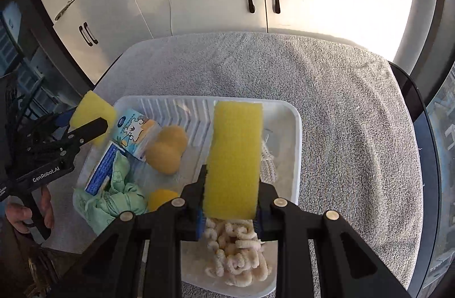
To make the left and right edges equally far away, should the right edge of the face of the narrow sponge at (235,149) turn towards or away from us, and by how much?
0°.
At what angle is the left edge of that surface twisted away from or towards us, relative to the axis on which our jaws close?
2° away.
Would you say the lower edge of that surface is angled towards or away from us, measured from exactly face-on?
Towards.
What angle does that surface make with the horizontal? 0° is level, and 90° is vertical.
17°.
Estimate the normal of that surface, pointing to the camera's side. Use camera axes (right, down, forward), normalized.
x=-0.04, y=-0.18, z=-0.98
